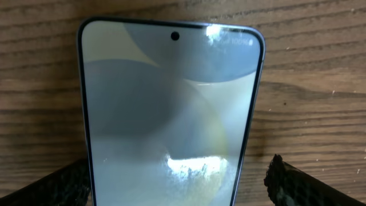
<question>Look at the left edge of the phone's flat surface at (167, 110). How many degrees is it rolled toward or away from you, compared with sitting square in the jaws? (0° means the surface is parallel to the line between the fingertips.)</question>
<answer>6° toward</answer>
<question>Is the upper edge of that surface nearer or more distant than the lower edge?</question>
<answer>nearer</answer>
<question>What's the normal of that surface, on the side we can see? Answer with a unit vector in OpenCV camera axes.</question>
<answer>x=0.11, y=0.31, z=-0.95</answer>
